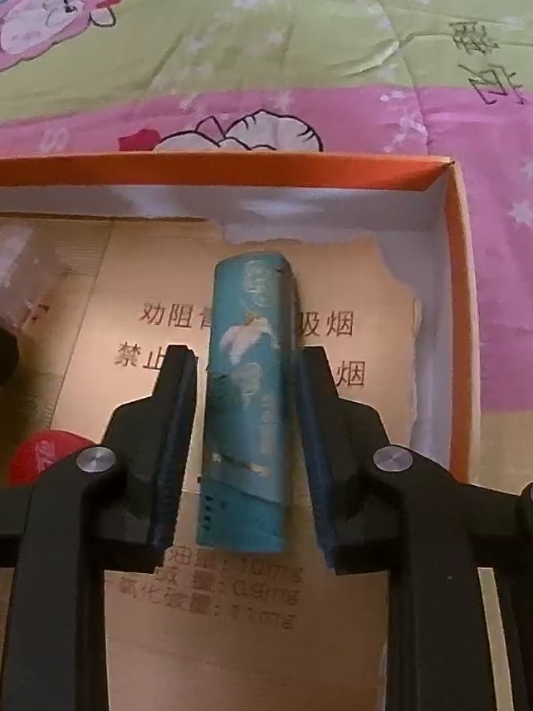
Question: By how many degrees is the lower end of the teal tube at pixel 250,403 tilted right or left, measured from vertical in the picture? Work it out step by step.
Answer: Ends: lower 241,553; upper 258,251
Result: left by 3 deg

